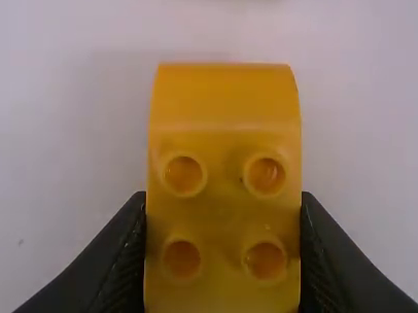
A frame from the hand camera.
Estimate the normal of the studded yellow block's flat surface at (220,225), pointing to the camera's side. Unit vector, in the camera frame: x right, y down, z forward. (-0.04, 0.13, -0.99)
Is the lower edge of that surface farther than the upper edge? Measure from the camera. yes
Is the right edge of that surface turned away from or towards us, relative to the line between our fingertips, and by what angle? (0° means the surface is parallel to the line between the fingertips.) 1 deg towards
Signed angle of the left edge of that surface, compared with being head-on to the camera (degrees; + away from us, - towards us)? 1
